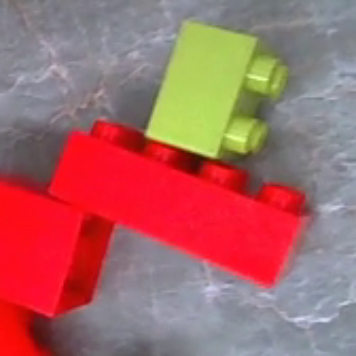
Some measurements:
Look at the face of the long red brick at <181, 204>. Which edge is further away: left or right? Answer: The left edge
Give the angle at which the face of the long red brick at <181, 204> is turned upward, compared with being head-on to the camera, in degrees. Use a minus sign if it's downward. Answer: 0
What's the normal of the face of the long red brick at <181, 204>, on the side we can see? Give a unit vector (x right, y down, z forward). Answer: (-0.25, -0.02, -0.97)
